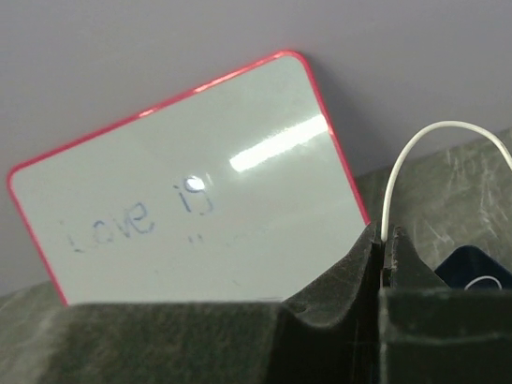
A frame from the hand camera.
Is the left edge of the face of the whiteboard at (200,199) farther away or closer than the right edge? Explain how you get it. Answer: Normal (right, down, forward): x=-0.42, y=0.17, z=-0.89
Result: Farther away.
